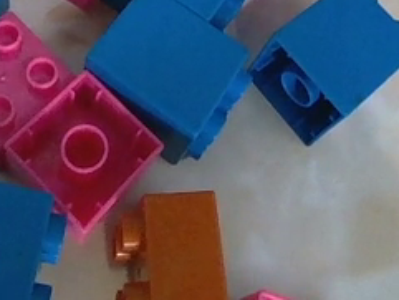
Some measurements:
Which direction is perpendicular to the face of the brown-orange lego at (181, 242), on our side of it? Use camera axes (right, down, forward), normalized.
(0.19, -0.26, -0.95)

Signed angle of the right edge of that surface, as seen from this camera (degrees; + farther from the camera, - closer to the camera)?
10

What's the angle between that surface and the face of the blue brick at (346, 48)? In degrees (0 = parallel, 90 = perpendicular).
2°

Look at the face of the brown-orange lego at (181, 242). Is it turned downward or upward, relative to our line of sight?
up

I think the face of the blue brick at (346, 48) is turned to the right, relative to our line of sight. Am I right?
yes

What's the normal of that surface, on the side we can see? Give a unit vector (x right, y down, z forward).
(0.23, -0.27, -0.94)

